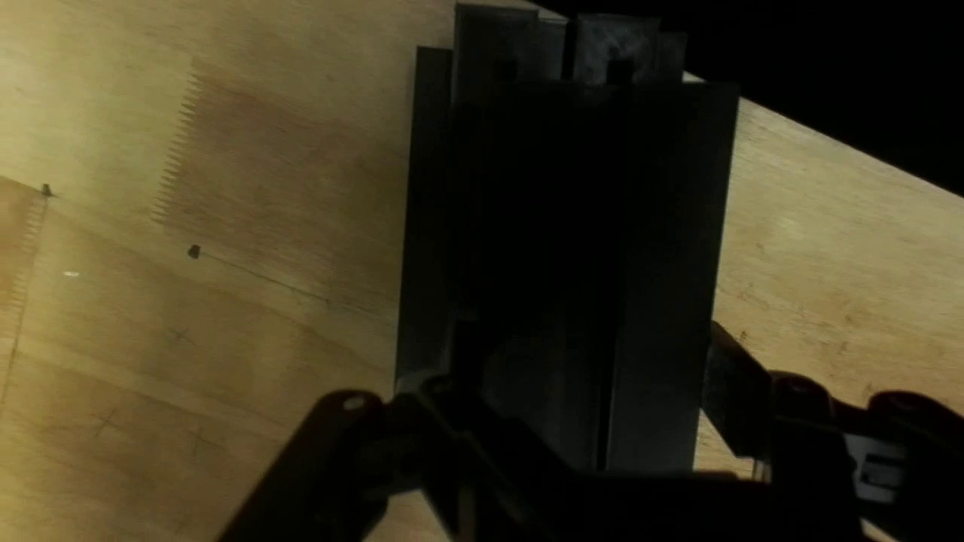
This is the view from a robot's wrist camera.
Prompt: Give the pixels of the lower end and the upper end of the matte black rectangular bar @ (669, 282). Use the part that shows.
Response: (646, 477) and (693, 83)

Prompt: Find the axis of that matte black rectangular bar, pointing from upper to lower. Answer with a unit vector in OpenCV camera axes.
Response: [-0.04, 0.97, 0.23]

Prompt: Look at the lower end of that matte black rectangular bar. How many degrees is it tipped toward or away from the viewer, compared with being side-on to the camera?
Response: Away from the viewer by 15°

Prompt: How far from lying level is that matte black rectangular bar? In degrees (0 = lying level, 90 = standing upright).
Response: 0°

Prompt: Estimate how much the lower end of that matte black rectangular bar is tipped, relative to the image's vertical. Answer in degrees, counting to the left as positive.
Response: 7

